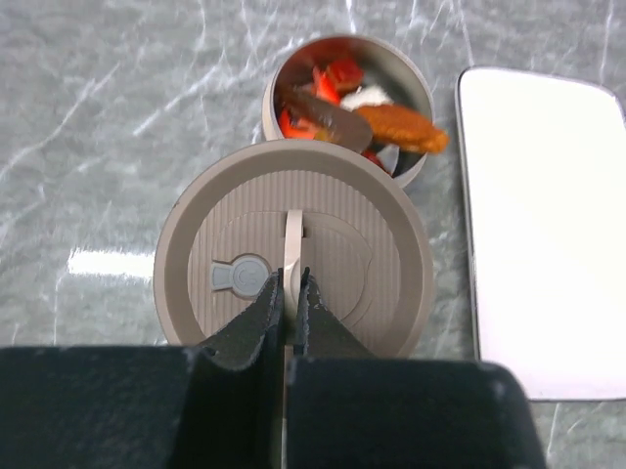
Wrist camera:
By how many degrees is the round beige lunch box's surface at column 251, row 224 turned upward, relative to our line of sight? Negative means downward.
8

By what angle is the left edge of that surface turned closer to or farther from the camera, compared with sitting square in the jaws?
2° farther

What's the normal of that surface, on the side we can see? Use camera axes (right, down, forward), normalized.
x=-0.03, y=-0.12, z=-0.99

